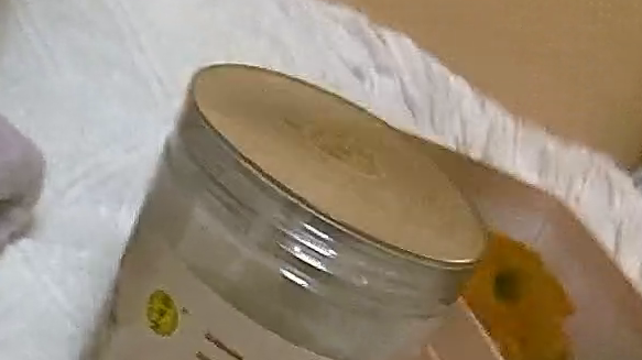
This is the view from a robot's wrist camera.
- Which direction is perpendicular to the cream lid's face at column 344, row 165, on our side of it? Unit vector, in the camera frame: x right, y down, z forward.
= x=0.44, y=-0.80, z=-0.40
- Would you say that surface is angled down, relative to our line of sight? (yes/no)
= no
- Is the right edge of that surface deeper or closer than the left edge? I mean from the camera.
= deeper
